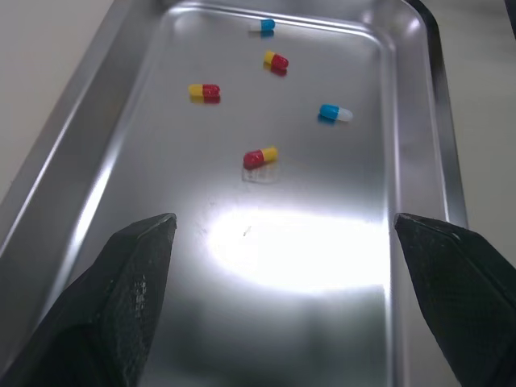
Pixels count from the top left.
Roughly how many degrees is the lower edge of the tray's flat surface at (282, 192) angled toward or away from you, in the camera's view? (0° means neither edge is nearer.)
27° toward
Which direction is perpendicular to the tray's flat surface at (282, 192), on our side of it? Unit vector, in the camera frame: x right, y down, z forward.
[0.02, -0.44, -0.90]
